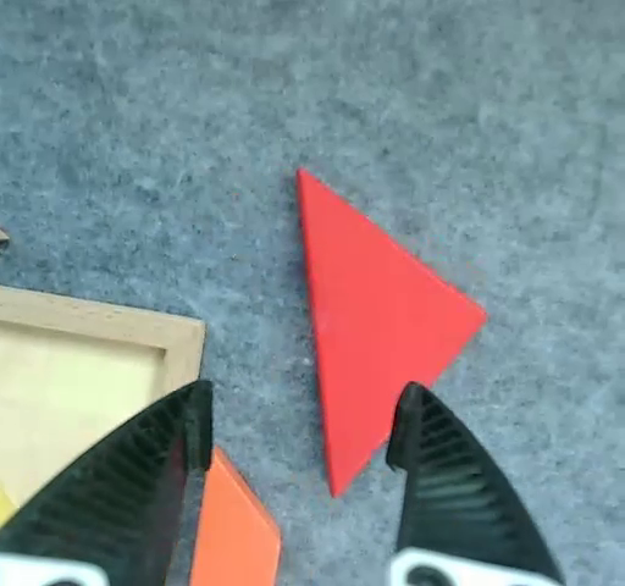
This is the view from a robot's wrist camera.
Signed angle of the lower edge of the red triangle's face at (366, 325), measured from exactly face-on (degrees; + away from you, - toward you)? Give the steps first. Normal (right, down, forward): (0.06, 0.01, -1.00)
Result: 4
